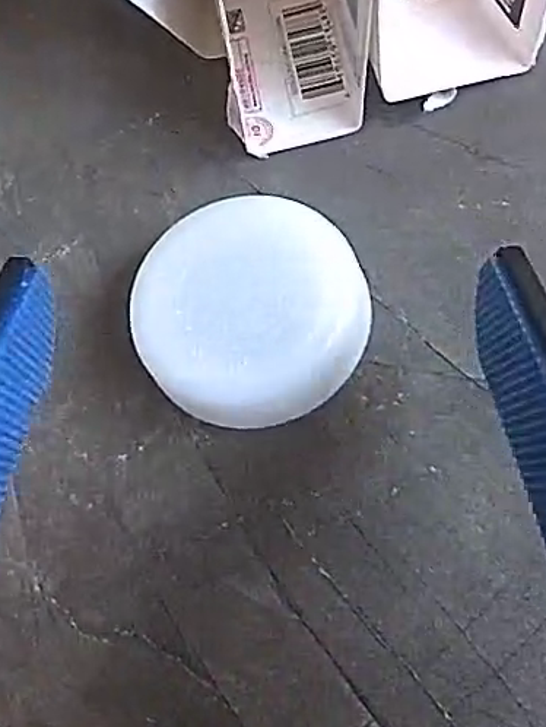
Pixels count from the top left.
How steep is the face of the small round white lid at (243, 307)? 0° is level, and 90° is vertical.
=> 7°
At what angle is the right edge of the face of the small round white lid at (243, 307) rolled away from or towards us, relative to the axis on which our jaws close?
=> Towards by 14°
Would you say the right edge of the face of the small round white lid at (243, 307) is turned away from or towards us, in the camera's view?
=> Towards
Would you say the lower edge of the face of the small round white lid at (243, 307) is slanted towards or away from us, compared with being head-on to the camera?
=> Towards
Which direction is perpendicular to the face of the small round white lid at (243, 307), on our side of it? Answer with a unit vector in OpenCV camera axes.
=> x=-0.23, y=-0.27, z=-0.94
